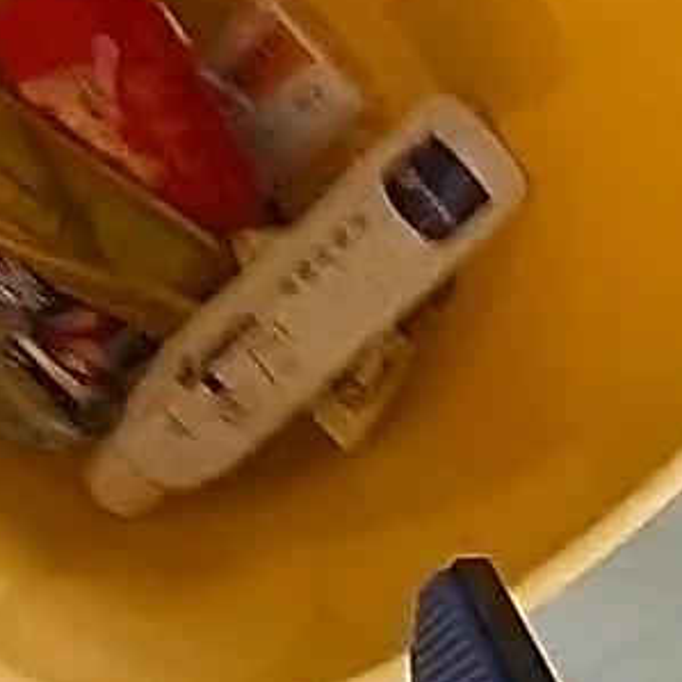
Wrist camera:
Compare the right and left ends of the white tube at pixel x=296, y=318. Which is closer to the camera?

The right end

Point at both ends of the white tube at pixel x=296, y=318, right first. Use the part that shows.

x=488, y=126 and x=100, y=506

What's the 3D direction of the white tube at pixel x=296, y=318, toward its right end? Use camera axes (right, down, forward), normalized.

(0.69, -0.66, -0.29)

